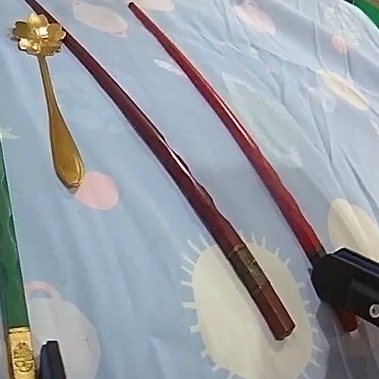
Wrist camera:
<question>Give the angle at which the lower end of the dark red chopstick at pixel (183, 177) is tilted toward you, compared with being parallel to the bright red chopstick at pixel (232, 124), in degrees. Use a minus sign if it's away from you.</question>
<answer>-4</answer>
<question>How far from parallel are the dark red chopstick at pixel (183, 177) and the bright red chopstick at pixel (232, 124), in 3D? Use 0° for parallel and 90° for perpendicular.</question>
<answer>7°</answer>
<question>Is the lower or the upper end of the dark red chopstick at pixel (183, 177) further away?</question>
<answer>upper</answer>
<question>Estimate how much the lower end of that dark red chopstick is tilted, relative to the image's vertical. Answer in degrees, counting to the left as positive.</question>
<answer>-37</answer>
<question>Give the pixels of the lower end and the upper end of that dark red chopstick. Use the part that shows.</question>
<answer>(287, 337) and (59, 30)</answer>
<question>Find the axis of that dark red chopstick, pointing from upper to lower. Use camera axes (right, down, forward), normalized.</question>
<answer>(0.56, 0.75, -0.37)</answer>
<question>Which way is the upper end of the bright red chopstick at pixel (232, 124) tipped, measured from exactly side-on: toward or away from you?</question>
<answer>away</answer>
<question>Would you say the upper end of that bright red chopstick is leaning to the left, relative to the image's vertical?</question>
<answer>yes</answer>
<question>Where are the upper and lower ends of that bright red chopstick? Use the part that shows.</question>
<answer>(129, 3) and (317, 257)</answer>
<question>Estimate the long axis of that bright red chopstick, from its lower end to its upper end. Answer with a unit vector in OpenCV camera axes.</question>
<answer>(-0.46, -0.77, 0.44)</answer>
